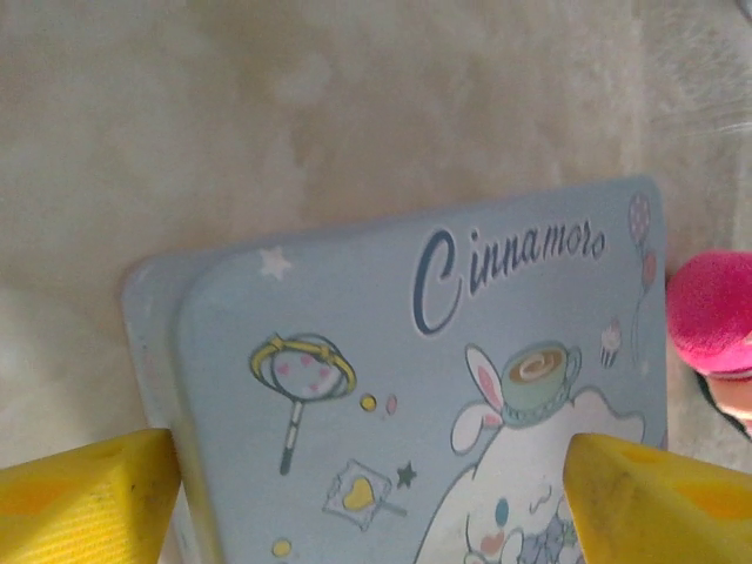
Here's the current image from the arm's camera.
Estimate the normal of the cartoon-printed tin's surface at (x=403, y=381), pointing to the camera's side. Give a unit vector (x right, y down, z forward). [0.57, 0.04, -0.82]
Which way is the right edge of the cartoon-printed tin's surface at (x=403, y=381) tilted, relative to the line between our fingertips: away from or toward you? Away.
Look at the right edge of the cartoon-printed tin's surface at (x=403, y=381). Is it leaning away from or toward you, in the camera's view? Away.
